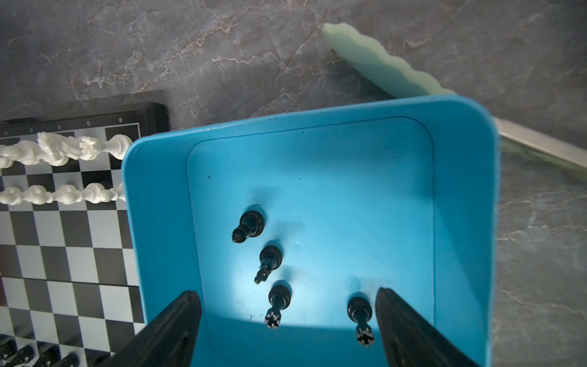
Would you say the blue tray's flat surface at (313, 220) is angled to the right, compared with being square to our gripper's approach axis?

No.

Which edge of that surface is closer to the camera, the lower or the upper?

The upper edge.

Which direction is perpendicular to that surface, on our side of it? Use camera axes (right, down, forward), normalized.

(-0.16, 0.13, -0.98)

